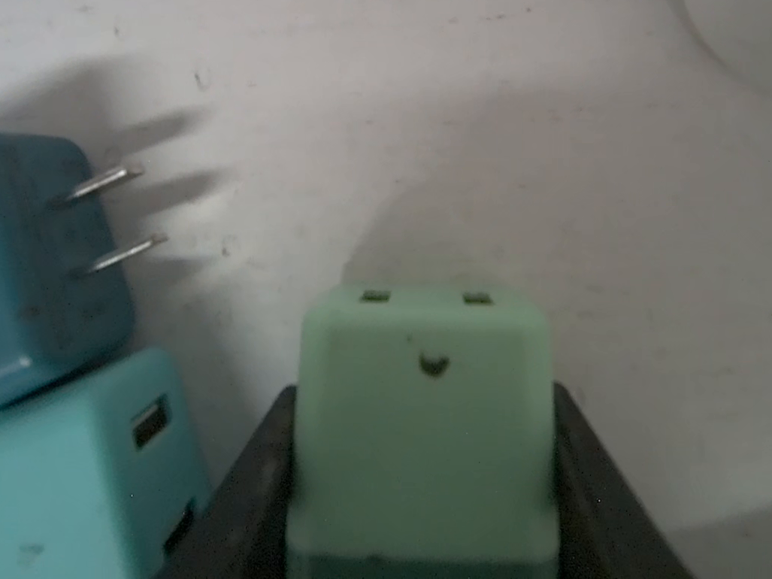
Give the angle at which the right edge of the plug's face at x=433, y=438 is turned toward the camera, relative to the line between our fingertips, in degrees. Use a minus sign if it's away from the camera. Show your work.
Normal (right, down, forward): x=-0.06, y=0.09, z=-0.99
Line between the fingertips: x=1.00, y=0.00, z=-0.06
Result: 0
